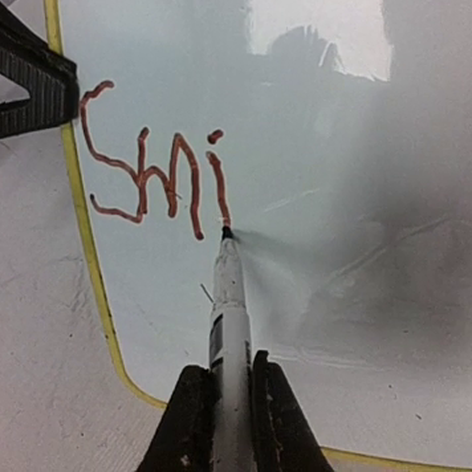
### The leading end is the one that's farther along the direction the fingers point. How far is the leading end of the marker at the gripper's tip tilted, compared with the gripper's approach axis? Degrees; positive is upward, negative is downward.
-8

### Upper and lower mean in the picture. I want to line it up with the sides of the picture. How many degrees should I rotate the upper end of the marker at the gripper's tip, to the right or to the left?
Turn it right by 2 degrees.

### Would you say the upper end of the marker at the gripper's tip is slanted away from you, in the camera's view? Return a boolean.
True

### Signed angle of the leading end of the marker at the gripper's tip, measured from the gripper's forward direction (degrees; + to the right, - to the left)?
-1

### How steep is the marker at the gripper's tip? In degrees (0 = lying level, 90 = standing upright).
35 degrees.

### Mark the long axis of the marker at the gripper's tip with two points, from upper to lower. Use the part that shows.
(227, 227) and (235, 471)

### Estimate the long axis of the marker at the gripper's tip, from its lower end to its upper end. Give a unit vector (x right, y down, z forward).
(-0.03, -0.47, 0.88)

